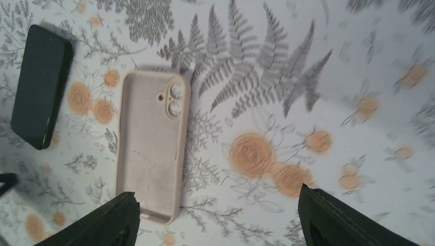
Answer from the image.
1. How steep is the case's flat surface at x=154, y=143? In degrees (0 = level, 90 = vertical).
1 degree.
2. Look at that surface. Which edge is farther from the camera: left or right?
Left.
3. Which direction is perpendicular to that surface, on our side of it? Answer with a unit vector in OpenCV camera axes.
x=-0.35, y=0.05, z=-0.93
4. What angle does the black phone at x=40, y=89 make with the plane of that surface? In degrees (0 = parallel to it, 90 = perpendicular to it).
1 degree.
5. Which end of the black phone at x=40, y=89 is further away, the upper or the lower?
Lower.
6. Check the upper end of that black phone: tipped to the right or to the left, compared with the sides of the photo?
Right.
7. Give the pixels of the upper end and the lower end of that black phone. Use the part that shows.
x=51, y=30 and x=28, y=148
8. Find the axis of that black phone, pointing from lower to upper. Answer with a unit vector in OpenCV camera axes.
x=0.35, y=-0.91, z=-0.20
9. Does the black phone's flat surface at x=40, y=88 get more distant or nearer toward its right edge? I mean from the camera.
Nearer.
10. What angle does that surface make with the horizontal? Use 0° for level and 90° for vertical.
1 degree.
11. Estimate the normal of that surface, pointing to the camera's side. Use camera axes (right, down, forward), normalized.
x=-0.34, y=0.08, z=-0.94
